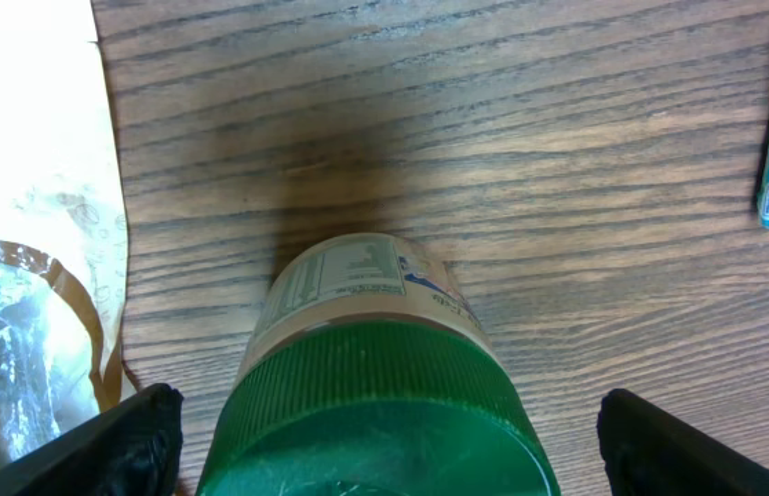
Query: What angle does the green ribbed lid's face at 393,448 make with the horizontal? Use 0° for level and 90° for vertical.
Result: 11°
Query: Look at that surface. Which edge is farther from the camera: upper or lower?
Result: Lower
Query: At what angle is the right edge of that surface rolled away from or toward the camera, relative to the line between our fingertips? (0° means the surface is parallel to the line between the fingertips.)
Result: Away by 7°
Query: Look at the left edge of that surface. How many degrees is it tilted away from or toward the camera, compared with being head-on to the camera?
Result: Toward by 7°
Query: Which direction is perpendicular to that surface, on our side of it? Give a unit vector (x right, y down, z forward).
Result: [0.08, 0.13, -0.99]
